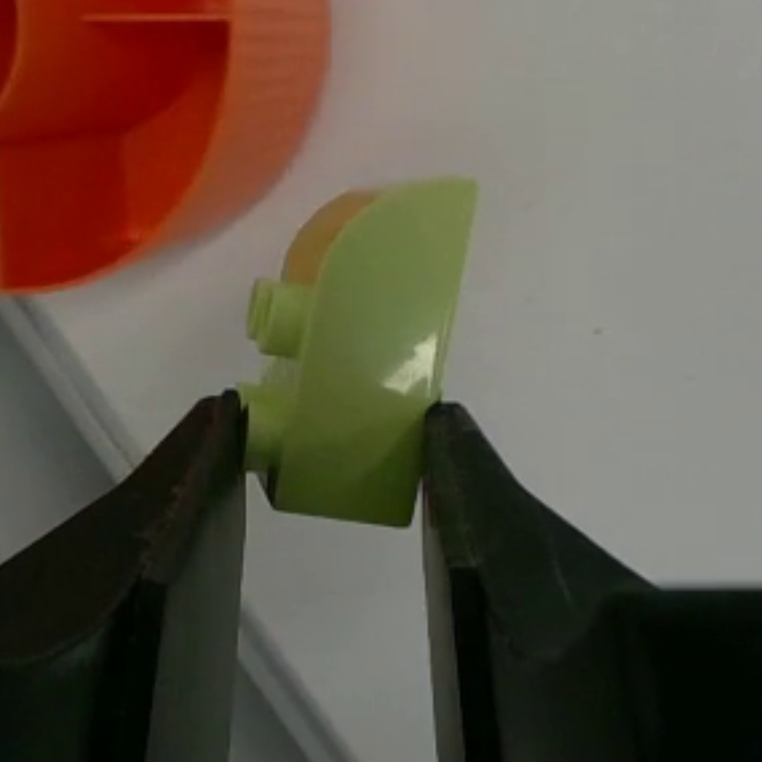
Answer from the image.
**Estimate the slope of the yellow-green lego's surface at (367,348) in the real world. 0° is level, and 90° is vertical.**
31 degrees

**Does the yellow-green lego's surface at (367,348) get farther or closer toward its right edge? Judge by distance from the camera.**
Farther

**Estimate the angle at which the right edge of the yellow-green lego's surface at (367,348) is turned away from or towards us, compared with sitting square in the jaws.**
10 degrees away

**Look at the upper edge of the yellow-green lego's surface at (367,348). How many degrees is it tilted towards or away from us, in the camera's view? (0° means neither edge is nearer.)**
2 degrees towards

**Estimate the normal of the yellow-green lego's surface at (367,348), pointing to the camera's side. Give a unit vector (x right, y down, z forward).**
(0.18, 0.06, -0.98)

